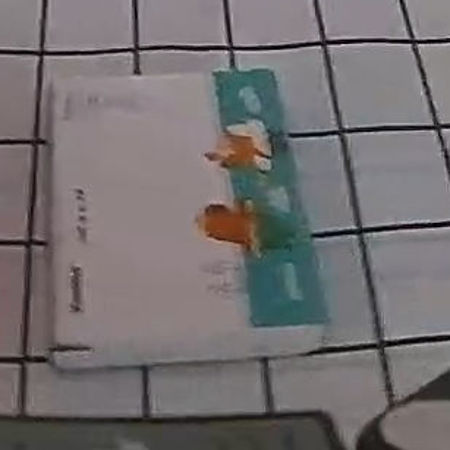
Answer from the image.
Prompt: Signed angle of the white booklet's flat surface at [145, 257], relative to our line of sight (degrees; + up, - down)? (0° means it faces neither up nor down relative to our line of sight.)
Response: 35

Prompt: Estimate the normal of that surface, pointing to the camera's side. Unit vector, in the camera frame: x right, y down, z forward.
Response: [0.05, -0.59, -0.80]

